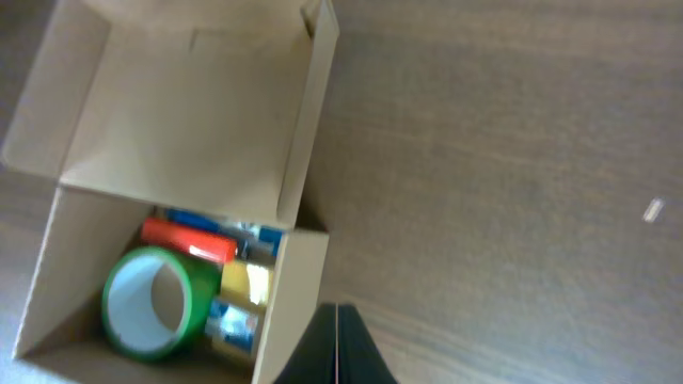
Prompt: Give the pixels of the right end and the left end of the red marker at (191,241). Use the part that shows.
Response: (236,254) and (142,226)

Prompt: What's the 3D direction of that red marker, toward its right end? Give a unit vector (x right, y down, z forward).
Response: x=0.93, y=0.19, z=-0.31

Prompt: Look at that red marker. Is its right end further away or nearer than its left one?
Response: nearer

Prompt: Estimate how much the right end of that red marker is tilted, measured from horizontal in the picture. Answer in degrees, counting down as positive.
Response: 17

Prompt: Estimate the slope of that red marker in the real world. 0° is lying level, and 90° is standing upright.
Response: 4 degrees

